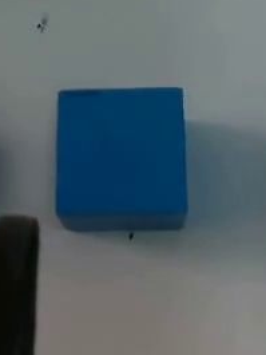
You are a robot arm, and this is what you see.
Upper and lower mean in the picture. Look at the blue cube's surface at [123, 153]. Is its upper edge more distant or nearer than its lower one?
More distant.
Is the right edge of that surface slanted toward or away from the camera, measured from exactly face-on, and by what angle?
2 degrees toward the camera.
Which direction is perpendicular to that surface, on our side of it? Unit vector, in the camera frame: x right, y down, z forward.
(-0.02, -0.19, -0.98)
